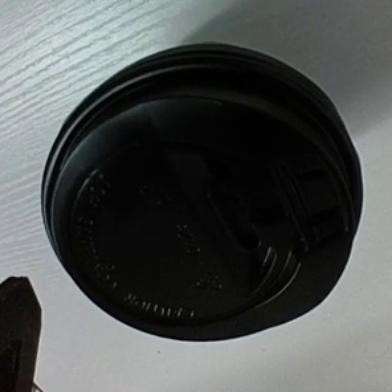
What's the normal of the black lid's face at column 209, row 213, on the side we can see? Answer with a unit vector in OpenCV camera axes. (-0.07, 0.50, -0.86)
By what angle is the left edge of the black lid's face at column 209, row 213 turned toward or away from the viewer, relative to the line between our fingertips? away by 1 degree
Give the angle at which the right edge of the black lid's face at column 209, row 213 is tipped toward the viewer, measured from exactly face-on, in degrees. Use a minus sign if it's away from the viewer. 3
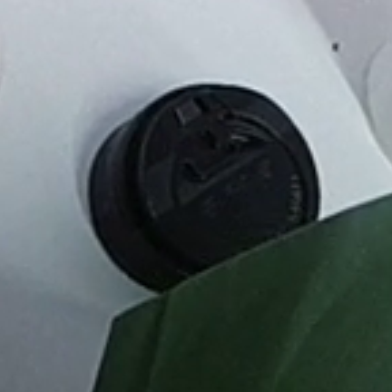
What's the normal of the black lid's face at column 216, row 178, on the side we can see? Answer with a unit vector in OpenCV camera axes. (0.41, -0.27, -0.87)
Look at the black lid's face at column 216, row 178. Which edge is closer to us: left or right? left
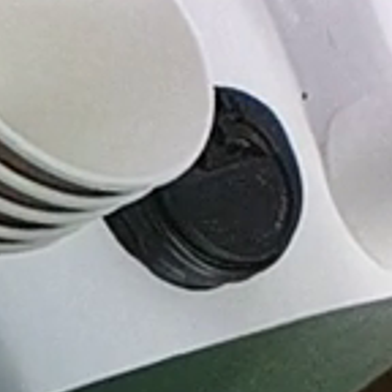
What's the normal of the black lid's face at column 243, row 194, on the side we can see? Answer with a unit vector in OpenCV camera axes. (0.64, -0.20, -0.74)
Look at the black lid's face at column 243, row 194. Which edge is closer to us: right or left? left
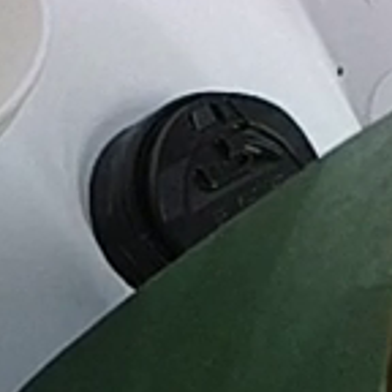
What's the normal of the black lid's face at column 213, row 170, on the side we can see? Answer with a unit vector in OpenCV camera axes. (0.48, -0.27, -0.84)
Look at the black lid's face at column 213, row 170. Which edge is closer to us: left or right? left
